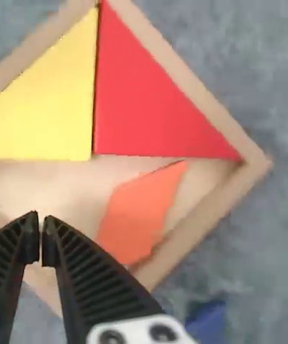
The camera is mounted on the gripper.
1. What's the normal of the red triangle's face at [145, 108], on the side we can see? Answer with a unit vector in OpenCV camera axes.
(0.31, 0.03, -0.95)
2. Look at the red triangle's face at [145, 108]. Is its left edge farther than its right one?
no
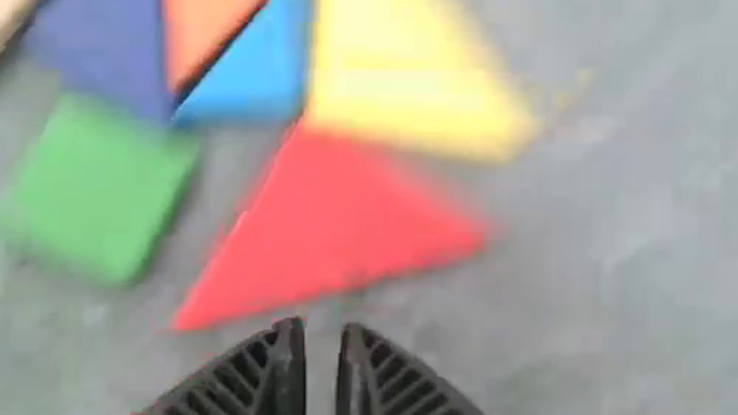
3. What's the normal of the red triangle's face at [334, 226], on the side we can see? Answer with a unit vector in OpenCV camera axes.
(0.30, -0.27, -0.92)
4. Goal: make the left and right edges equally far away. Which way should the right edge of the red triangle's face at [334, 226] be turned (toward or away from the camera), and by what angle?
turn it toward the camera by 15 degrees
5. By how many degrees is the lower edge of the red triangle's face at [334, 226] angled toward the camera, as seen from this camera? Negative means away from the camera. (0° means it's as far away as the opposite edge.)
14
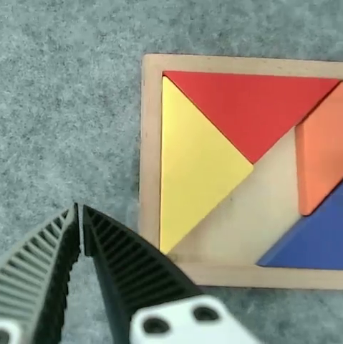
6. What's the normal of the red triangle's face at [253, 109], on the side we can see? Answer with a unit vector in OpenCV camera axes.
(0.20, -0.10, -0.97)
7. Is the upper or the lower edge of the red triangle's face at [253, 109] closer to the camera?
the lower edge
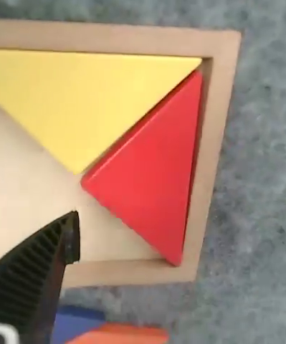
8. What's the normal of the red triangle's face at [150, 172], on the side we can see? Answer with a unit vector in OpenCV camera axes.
(0.26, 0.39, -0.88)
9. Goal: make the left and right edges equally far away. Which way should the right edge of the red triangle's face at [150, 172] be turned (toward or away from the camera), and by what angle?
turn it toward the camera by 18 degrees
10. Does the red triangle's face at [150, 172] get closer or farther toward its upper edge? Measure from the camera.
closer
